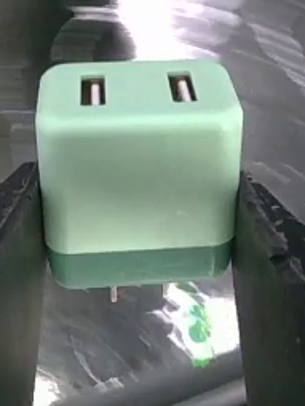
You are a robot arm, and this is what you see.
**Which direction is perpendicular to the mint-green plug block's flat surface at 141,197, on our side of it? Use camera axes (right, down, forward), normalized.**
[0.06, 0.58, -0.82]

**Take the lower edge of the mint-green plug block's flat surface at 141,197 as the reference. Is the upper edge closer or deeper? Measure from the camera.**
Closer.

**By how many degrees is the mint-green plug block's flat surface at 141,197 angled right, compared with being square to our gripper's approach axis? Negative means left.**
4

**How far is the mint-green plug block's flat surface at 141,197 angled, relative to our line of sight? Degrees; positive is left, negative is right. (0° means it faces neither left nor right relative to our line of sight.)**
-3

